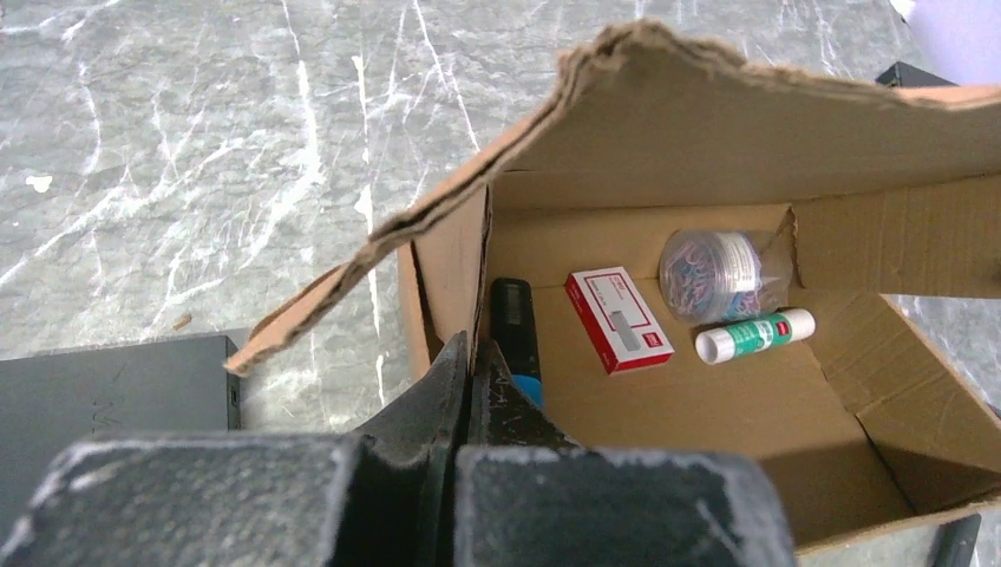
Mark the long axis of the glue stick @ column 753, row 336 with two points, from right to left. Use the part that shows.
column 814, row 320 and column 696, row 350
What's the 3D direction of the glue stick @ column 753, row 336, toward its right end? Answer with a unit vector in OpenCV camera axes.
(0.94, -0.17, 0.29)
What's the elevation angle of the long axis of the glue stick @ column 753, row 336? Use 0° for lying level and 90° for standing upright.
2 degrees
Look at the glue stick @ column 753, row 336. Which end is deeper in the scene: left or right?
right
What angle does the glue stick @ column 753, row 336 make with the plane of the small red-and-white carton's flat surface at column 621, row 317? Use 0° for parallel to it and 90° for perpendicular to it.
1 degree
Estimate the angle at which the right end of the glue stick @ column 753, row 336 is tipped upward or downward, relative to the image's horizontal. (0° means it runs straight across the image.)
14 degrees up
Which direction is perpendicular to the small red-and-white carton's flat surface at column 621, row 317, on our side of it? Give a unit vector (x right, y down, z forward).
(0.14, -0.62, -0.77)
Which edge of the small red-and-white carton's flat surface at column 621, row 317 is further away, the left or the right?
right
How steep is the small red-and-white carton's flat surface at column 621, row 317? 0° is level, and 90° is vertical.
15 degrees
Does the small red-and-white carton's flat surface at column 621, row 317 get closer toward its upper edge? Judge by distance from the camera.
no
